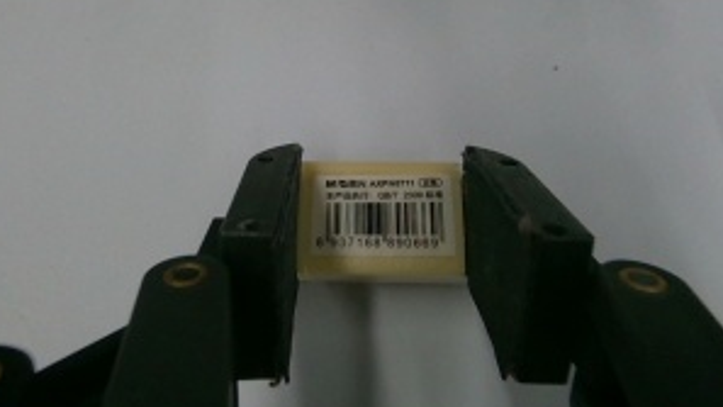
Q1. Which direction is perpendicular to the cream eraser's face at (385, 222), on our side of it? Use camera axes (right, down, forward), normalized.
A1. (-0.02, -0.22, -0.98)

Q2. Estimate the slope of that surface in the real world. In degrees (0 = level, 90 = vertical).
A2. 3°.

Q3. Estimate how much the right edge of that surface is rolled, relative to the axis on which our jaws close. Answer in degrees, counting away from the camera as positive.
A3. -5

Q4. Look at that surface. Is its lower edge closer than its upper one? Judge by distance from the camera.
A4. Yes.

